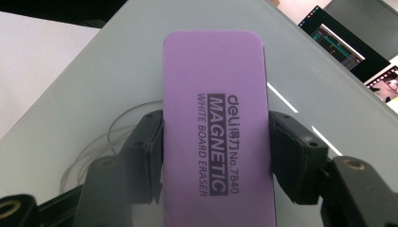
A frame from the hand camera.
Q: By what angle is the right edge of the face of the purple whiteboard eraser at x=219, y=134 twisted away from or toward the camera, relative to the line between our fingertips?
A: toward by 1°
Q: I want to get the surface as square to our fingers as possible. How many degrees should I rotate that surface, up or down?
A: turn it down by 24°
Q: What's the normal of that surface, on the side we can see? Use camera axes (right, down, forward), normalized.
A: x=0.01, y=-0.10, z=-0.99
